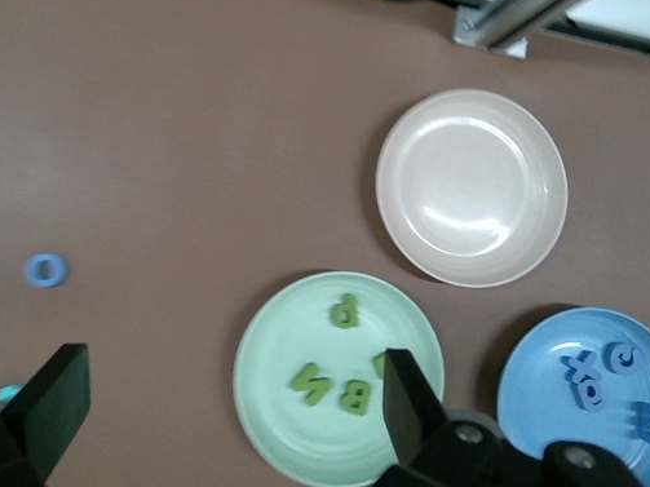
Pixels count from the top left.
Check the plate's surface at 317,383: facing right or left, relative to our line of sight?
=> Right
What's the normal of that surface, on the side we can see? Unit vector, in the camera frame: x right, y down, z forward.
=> (0.21, 0.01, -0.98)
